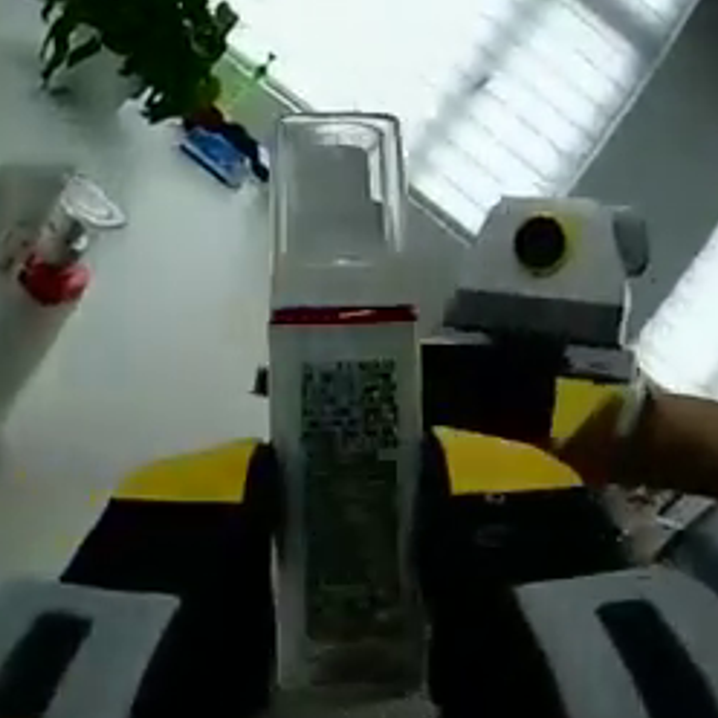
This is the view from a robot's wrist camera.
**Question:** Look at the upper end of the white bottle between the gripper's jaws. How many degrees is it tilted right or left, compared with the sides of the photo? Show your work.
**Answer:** Ends: upper <336, 113>; lower <353, 695>
Result: 2 deg left

